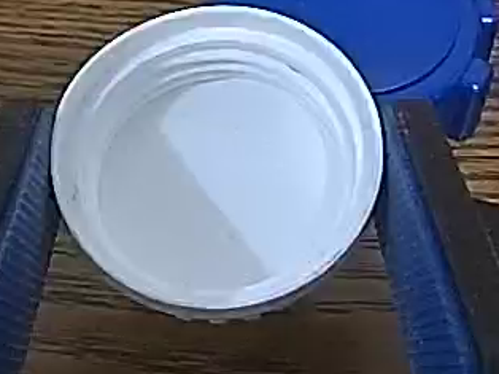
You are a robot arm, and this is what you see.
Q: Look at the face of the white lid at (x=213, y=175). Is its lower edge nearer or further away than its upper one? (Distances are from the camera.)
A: Nearer.
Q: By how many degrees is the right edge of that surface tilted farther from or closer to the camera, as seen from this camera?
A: 0°.
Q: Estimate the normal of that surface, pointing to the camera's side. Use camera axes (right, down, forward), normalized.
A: [0.02, -0.40, -0.92]
